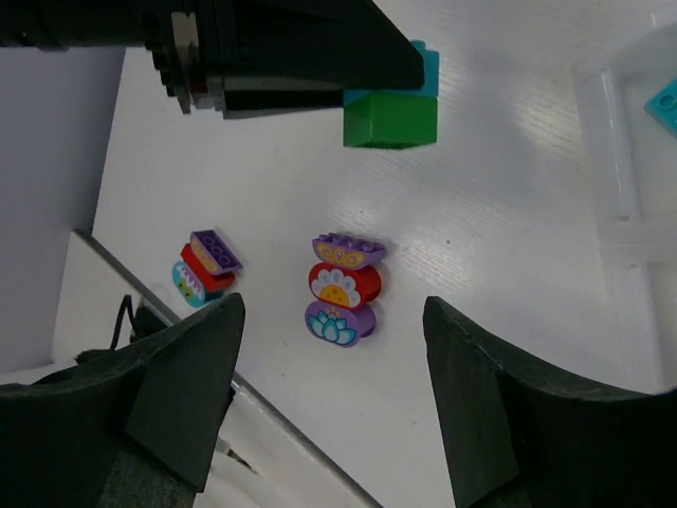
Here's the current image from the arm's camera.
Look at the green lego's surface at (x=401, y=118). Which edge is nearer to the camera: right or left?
left
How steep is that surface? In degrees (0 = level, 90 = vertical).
49 deg
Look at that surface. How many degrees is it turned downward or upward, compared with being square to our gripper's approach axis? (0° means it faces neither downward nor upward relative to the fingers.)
37 deg up
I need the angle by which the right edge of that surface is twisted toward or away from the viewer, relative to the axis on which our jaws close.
19 deg away
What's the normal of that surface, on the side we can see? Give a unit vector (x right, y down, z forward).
(0.30, 0.21, -0.93)
